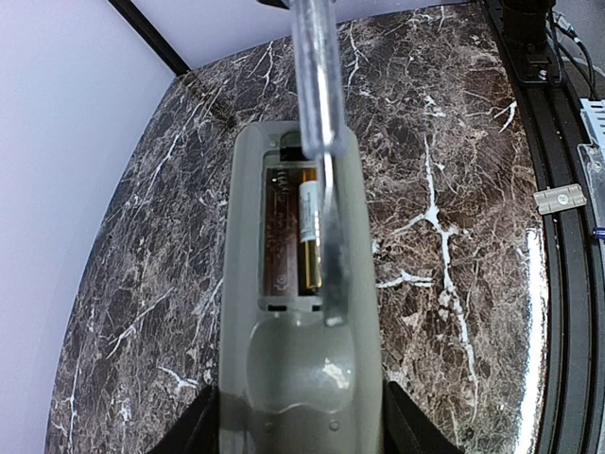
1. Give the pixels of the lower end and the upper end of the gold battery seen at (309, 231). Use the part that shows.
(309, 293) and (308, 168)
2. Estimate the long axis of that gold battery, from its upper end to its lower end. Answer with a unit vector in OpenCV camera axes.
x=0.00, y=0.89, z=-0.46
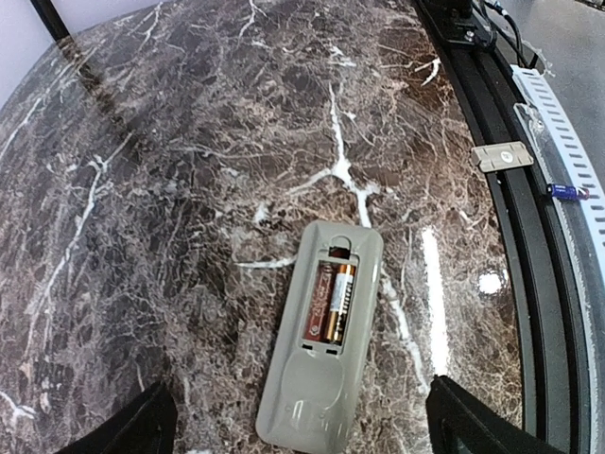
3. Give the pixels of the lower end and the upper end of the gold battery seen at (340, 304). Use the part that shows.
(332, 343) and (346, 264)
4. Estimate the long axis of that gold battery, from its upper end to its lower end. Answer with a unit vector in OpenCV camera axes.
x=-0.20, y=0.88, z=-0.43
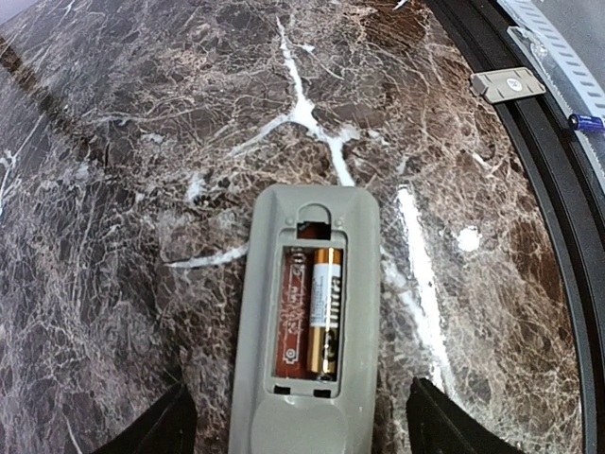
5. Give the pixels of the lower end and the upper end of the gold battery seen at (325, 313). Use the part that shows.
(322, 379) and (327, 248)
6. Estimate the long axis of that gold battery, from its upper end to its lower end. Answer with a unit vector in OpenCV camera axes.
x=-0.05, y=0.93, z=-0.36
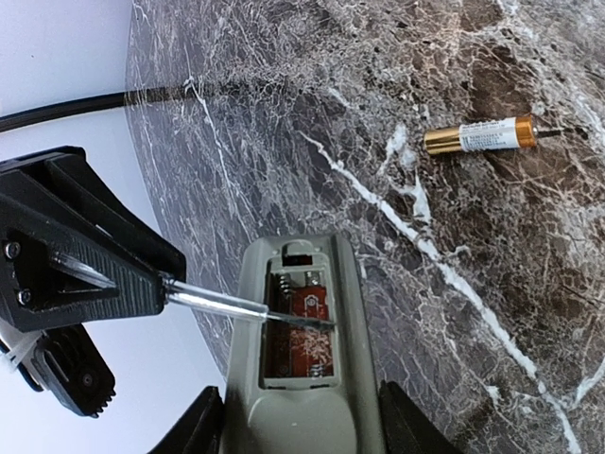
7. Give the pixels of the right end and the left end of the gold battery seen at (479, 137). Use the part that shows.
(535, 132) and (424, 144)
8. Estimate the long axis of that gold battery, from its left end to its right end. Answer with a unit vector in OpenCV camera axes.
x=0.58, y=0.05, z=-0.81
